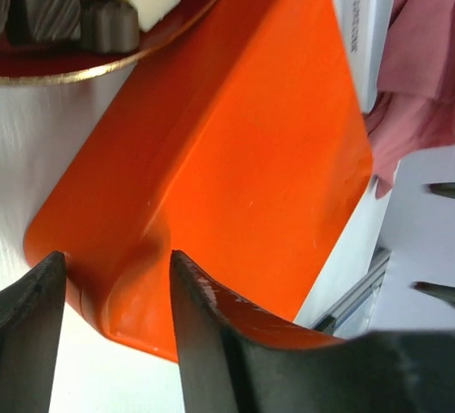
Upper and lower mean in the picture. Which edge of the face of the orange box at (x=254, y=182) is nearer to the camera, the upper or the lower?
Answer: The upper edge.
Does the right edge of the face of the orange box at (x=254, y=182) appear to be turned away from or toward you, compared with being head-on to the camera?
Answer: Away from me.
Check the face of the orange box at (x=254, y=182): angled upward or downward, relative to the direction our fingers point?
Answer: Upward.
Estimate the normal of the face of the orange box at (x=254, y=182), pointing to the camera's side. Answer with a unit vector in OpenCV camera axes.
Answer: [0.78, 0.31, -0.54]
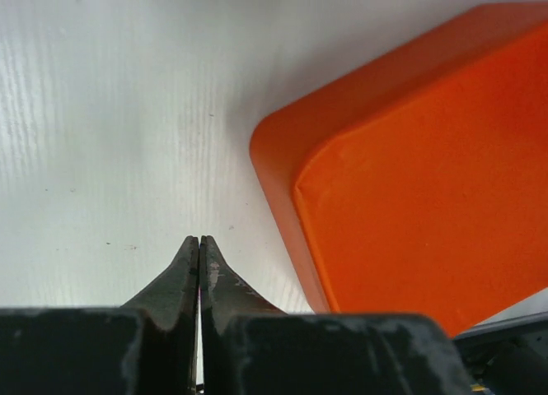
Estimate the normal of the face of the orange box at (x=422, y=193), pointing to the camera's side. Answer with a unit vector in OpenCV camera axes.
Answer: [0.40, 0.40, -0.83]
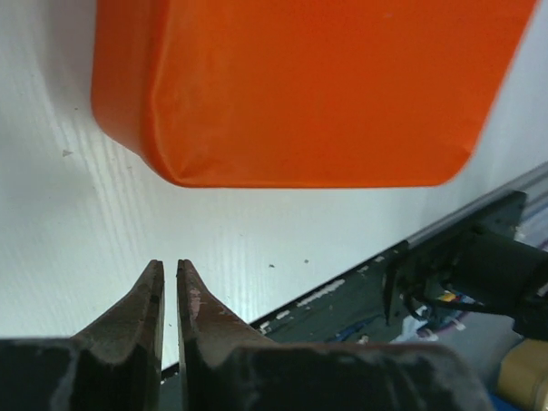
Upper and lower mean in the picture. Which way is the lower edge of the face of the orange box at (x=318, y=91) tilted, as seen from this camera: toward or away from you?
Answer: Away from me.
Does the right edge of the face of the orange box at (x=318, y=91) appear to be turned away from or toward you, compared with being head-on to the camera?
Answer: Away from me.
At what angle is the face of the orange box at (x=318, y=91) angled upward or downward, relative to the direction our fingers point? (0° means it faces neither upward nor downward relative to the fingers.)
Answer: Upward by 28 degrees.
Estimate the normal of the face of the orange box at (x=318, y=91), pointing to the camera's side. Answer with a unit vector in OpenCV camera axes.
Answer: [0.63, 0.32, -0.71]
